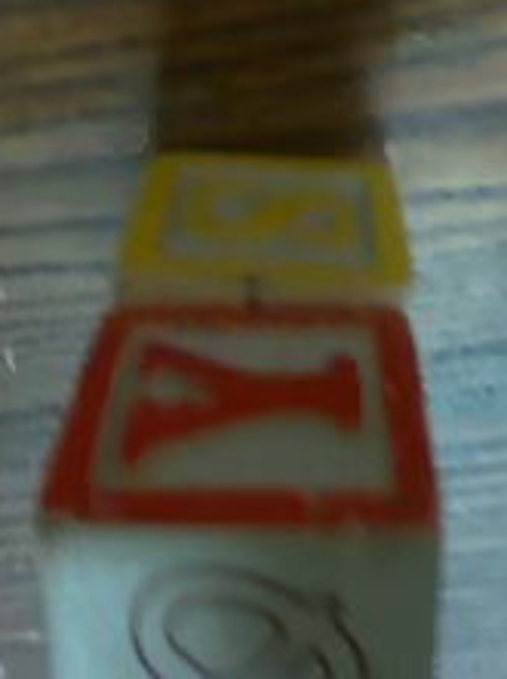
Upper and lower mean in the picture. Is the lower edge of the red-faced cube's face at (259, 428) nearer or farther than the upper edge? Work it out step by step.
Normal (right, down, forward): (0.01, -0.81, -0.59)
Result: Nearer
